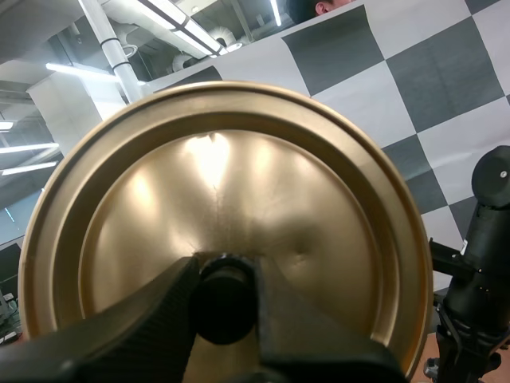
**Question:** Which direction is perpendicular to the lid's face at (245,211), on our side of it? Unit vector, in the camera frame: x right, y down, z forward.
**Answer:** [-0.03, 0.01, -1.00]

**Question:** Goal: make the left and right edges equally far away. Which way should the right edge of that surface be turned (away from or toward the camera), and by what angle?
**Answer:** Turn it away from the camera by 3 degrees

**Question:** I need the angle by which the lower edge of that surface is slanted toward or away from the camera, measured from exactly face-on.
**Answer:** Away by 4 degrees

